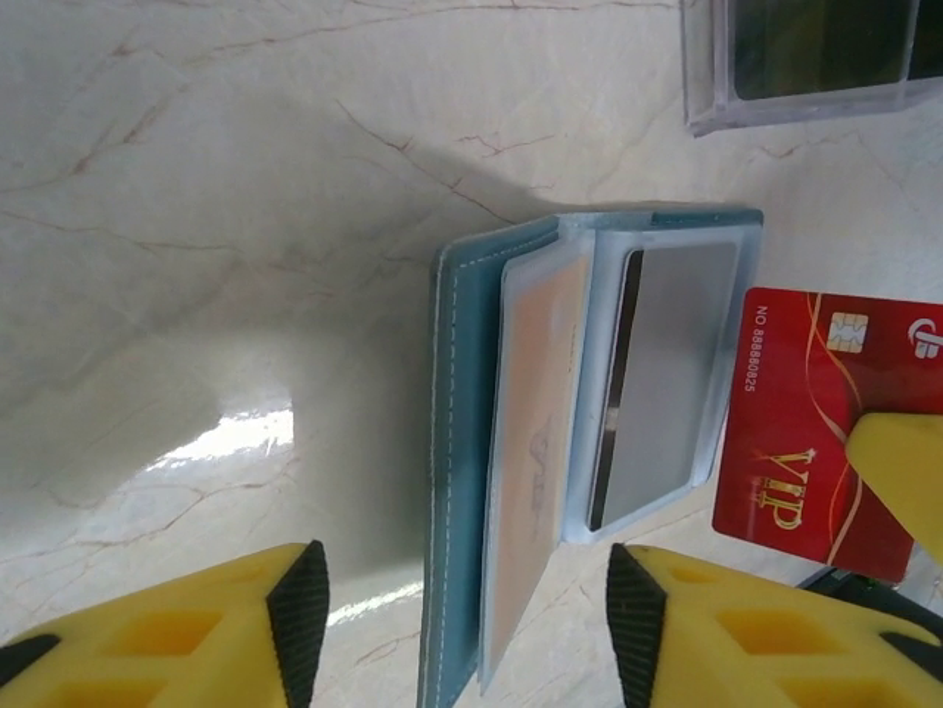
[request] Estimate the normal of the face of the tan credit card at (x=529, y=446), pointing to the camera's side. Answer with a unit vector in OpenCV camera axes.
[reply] (0.91, 0.17, -0.39)
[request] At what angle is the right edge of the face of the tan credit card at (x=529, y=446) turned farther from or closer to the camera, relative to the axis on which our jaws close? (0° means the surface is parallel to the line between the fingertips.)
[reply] Farther by 64 deg.
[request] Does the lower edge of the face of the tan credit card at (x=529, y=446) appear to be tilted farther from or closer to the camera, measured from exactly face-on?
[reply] Farther.
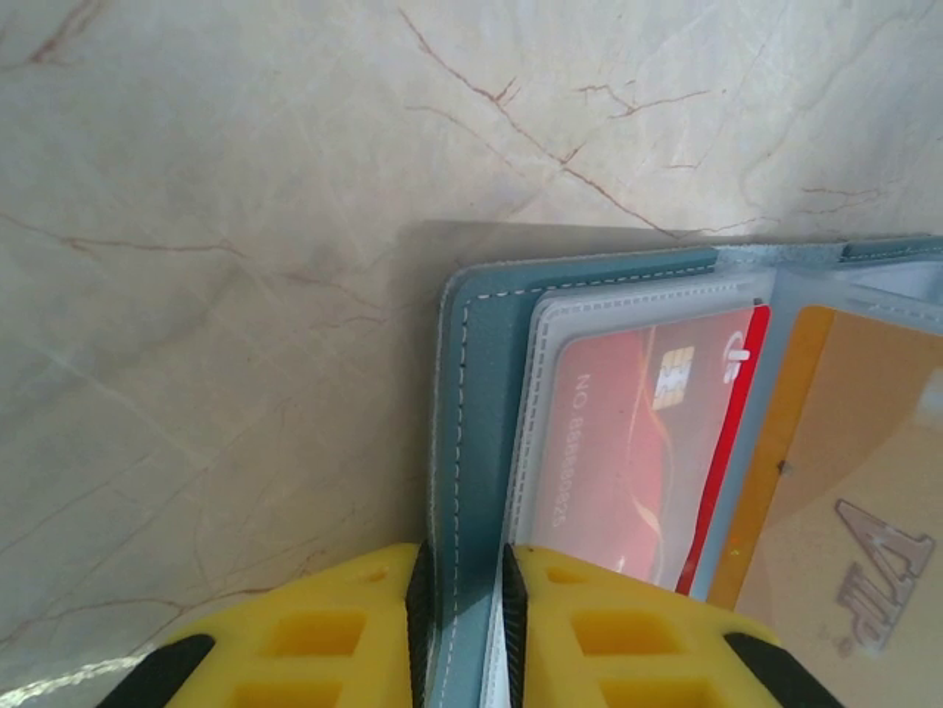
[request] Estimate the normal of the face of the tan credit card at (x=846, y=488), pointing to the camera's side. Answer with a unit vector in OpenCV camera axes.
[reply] (-0.75, 0.18, -0.63)
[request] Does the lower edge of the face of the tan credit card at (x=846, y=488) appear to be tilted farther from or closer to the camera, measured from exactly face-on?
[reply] Farther.
